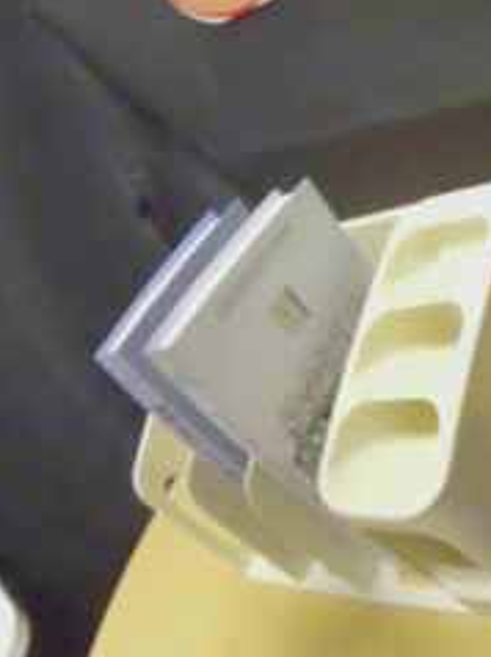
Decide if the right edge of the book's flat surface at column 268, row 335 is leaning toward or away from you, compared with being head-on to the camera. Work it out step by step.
Normal (right, down, forward): [0.56, -0.14, -0.82]
Result: away
